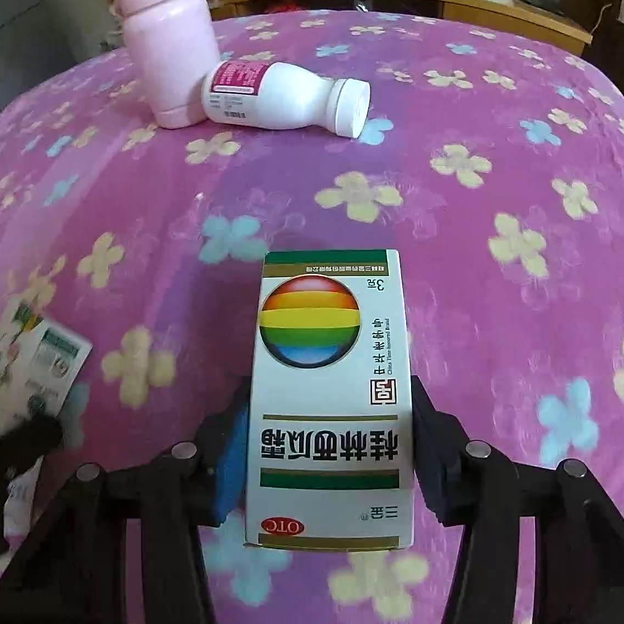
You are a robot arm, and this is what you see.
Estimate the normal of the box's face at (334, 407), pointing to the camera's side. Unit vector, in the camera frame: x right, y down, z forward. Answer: (-0.09, -0.40, -0.91)
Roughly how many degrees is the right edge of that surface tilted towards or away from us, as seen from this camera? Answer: 1 deg towards us
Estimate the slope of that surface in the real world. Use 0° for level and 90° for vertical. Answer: 3 deg
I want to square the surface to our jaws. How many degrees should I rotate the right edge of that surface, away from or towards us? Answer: turn it 3 deg away from us
